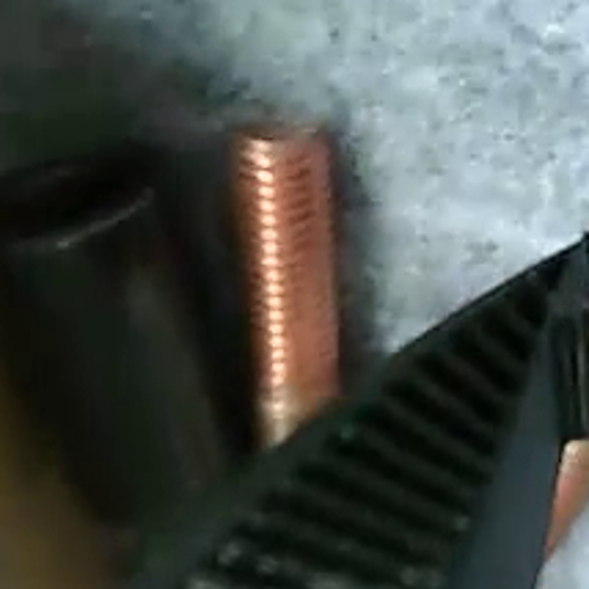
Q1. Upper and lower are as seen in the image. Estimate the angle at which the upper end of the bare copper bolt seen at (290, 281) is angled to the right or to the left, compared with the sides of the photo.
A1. 3° to the left

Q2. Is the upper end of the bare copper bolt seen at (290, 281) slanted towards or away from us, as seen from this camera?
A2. towards us

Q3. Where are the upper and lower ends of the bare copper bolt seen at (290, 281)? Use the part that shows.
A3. (281, 126) and (299, 440)

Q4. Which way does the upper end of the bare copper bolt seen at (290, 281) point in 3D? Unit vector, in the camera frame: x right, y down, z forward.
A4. (-0.07, -0.87, -0.49)

